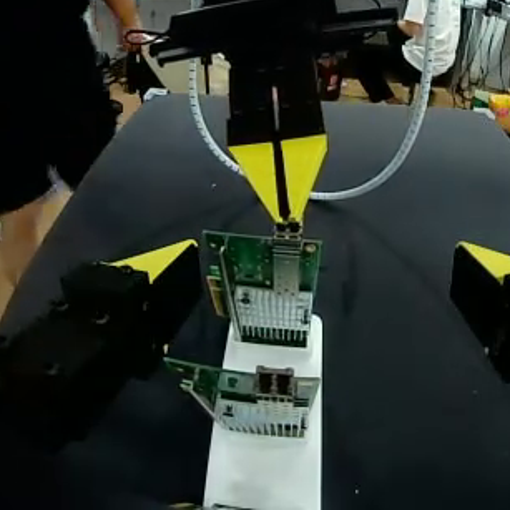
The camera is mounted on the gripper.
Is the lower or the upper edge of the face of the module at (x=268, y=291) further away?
the lower edge
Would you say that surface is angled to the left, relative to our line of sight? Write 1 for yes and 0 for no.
1
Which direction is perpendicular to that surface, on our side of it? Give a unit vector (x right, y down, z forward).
(-0.18, 0.73, -0.66)
